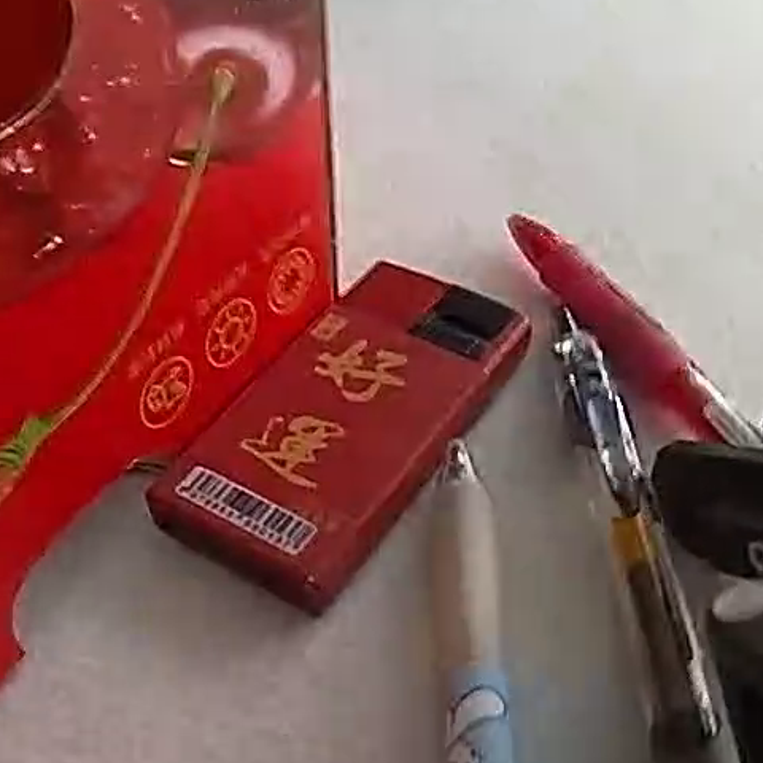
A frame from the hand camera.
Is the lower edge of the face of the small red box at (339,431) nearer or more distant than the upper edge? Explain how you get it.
Normal (right, down, forward): [0.00, -0.68, -0.73]
Result: Nearer.
